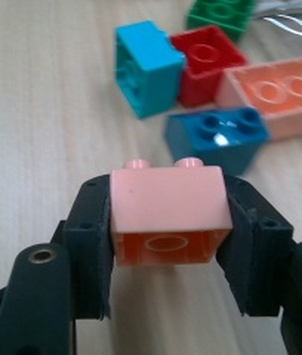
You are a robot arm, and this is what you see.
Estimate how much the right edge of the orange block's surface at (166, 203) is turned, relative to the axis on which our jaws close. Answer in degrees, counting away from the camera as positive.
-1
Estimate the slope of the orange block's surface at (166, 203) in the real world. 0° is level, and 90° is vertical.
4 degrees
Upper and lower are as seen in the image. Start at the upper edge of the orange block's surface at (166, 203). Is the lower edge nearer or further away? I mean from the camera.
nearer
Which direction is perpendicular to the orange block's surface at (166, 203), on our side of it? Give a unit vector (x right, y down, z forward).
x=0.03, y=-0.50, z=-0.87
